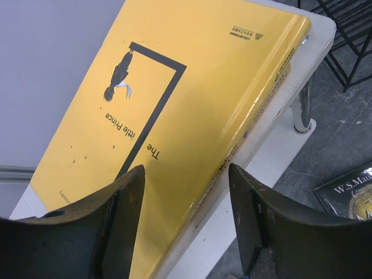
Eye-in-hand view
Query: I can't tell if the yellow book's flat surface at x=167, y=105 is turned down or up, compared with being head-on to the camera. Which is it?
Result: Up
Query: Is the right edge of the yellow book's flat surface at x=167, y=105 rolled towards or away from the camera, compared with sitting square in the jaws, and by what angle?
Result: 25 degrees towards the camera
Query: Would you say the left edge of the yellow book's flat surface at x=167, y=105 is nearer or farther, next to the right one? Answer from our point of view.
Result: Farther
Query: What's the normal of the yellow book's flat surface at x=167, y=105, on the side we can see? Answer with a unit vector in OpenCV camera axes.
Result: (-0.44, -0.16, -0.88)
